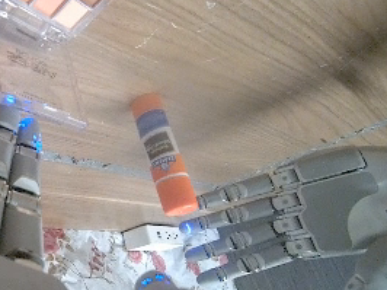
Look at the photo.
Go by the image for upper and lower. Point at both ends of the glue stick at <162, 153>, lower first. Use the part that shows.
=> <182, 215> and <143, 94>
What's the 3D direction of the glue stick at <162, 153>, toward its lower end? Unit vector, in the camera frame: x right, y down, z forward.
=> x=0.32, y=0.89, z=-0.32
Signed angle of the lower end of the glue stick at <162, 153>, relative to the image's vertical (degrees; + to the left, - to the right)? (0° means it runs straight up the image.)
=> -18
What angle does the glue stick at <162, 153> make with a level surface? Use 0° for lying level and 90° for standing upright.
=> 88°
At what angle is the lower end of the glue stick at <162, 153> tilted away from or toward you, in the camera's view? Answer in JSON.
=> {"direction": "toward", "degrees": 20}
